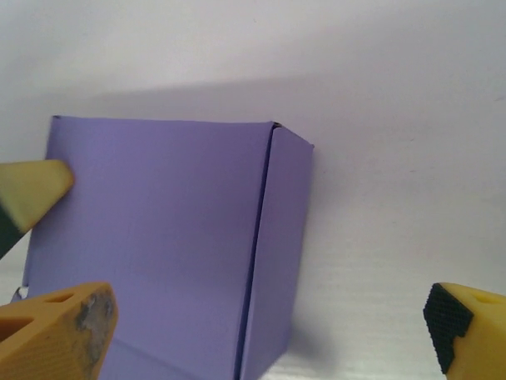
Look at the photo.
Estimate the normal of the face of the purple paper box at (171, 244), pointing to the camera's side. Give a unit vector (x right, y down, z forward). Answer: [-0.49, -0.07, -0.87]
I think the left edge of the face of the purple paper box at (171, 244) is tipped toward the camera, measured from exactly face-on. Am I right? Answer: no
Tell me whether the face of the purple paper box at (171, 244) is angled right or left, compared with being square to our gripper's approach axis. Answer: left
